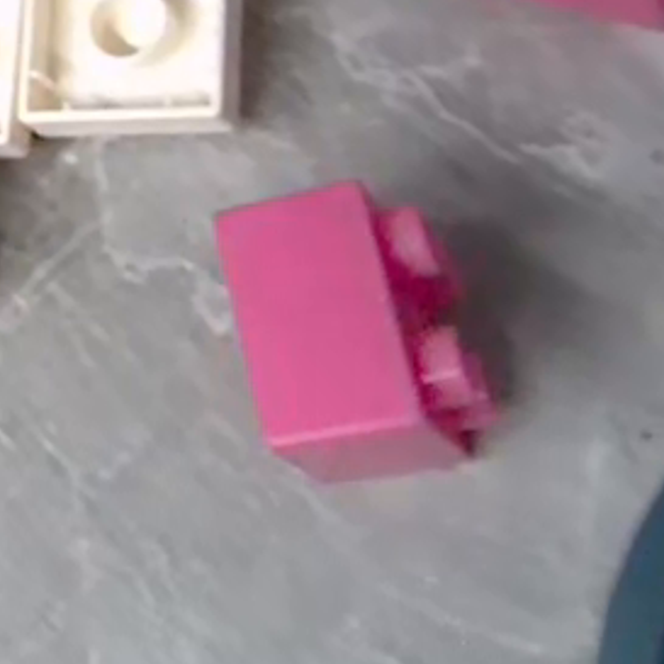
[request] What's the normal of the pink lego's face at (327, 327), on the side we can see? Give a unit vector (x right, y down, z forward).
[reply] [-0.21, -0.18, -0.96]
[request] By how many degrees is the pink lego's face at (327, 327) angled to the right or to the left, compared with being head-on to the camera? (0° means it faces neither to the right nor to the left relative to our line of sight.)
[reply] to the left by 13 deg
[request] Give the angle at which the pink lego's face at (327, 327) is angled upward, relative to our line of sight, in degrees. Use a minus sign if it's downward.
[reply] 11
